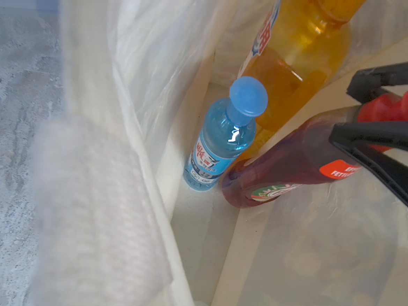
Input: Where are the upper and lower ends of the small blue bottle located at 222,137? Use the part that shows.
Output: 257,80 and 192,187
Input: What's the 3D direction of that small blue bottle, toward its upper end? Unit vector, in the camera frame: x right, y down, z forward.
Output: [0.31, -0.51, -0.80]
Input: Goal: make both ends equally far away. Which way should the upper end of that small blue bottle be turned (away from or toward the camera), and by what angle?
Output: turn it away from the camera by 52°
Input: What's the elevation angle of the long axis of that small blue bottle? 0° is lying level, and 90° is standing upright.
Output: 80°
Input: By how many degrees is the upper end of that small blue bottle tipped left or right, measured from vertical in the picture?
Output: right by 31°
